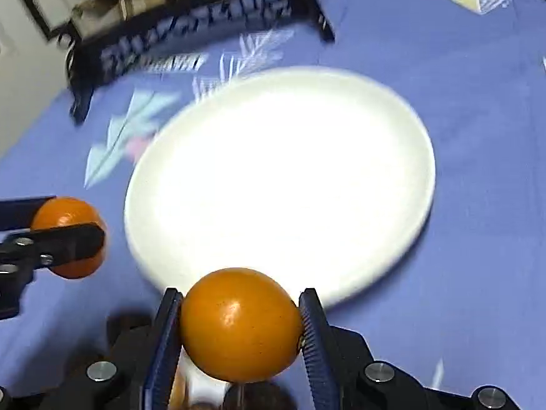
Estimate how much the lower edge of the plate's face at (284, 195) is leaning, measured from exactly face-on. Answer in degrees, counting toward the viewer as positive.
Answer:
38
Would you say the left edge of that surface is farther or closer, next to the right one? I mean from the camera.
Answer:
Farther.
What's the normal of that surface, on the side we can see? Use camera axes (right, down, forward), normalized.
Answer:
(-0.22, -0.59, -0.78)
